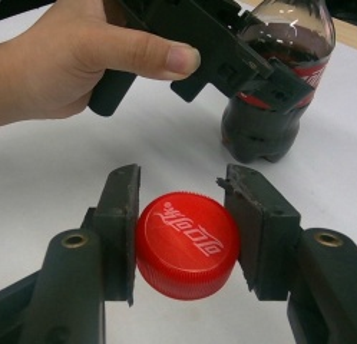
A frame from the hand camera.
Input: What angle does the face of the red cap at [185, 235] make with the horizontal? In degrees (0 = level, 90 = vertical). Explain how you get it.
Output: Normal (right, down, forward): x=0.15, y=-0.66, z=-0.74
Up: x=0.02, y=-0.63, z=-0.78
Result: 8 degrees.
